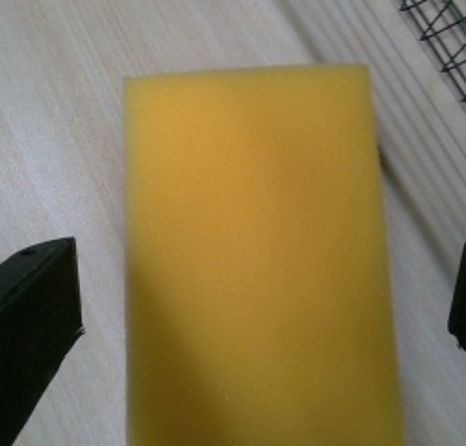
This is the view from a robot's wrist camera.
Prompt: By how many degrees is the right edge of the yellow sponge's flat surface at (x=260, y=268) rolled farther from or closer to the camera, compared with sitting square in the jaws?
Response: 1° closer

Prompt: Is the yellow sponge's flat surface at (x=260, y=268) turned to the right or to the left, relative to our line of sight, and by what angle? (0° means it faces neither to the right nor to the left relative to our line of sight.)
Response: 4° right

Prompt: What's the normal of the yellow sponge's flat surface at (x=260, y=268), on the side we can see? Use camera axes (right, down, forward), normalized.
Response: [0.01, -0.12, -0.99]

